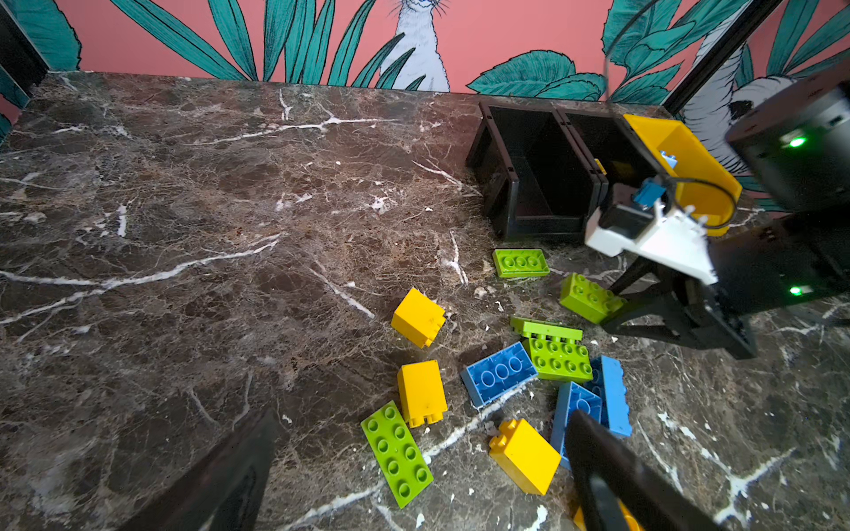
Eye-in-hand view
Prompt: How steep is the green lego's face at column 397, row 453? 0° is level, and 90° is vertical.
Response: 2 degrees

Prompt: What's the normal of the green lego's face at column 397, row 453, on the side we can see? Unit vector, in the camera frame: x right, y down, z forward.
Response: (0.18, -0.50, -0.84)

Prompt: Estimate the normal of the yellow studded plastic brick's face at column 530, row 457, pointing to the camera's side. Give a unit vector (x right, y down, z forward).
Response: (0.20, -0.52, -0.83)

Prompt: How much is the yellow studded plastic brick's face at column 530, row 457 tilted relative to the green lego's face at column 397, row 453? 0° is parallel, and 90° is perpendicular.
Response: 2 degrees

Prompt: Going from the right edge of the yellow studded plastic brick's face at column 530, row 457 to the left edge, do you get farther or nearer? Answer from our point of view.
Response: Nearer

